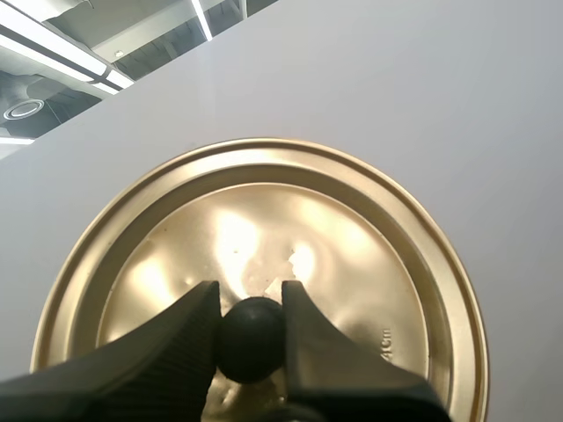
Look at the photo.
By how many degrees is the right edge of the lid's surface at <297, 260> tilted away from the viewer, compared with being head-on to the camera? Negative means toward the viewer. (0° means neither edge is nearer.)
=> -2
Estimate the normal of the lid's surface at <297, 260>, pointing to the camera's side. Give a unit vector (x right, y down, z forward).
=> x=-0.08, y=-0.23, z=-0.97
